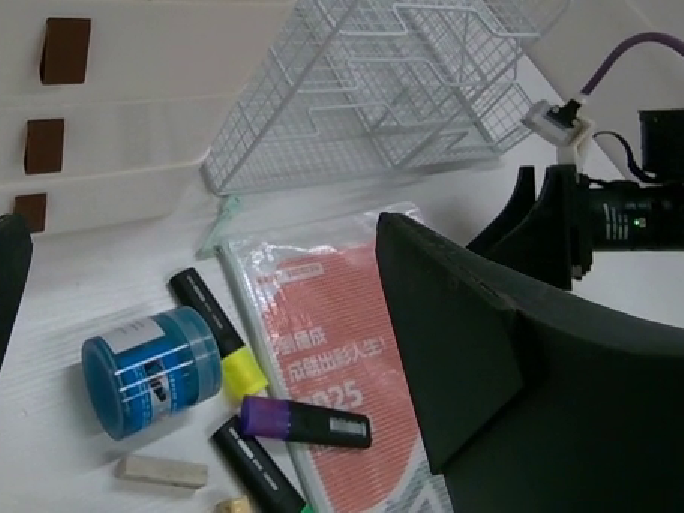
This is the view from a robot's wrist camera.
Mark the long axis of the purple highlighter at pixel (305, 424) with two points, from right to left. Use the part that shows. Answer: (371, 434) and (241, 415)
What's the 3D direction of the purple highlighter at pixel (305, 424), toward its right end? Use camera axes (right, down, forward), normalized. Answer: x=0.82, y=0.21, z=0.53
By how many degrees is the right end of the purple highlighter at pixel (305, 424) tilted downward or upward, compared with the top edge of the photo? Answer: Downward by 8 degrees
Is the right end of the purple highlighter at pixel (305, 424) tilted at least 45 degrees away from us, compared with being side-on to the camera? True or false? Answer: False
